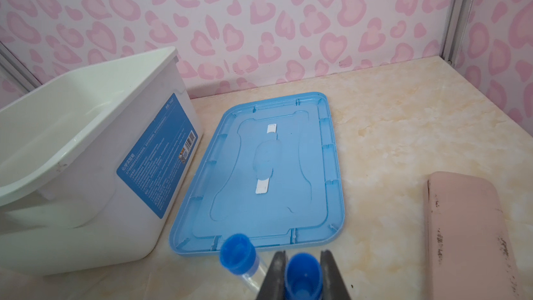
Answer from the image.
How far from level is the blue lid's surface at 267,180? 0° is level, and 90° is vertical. 0 degrees
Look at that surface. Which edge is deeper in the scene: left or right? the left edge
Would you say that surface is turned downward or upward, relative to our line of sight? upward
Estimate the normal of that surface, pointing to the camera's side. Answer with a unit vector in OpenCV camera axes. [-0.29, -0.72, -0.64]
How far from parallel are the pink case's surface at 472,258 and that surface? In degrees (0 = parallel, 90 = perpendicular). 0 degrees
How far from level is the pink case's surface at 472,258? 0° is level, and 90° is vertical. 0 degrees
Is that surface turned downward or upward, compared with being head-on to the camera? upward
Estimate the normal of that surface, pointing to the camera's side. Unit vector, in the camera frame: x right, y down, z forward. [-0.29, -0.72, -0.64]
